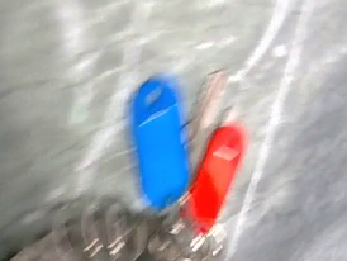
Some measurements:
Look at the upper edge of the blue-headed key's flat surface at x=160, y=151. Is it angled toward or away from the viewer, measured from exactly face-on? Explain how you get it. Normal (right, down, forward): x=0.65, y=0.23, z=-0.72
Result: toward
